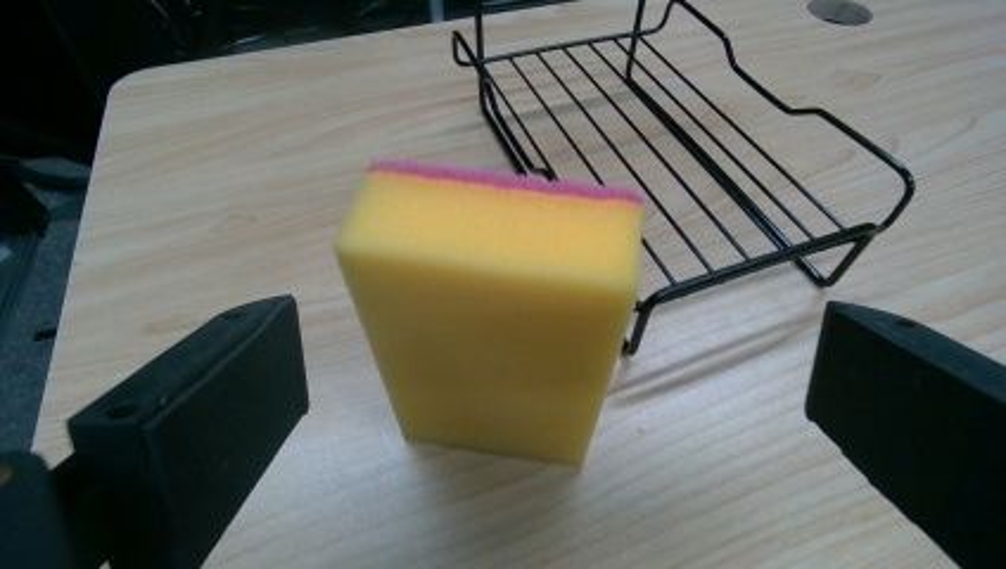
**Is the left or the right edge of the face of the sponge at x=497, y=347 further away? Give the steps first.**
Normal (right, down, forward): [-0.15, 0.77, -0.62]
Result: Left.

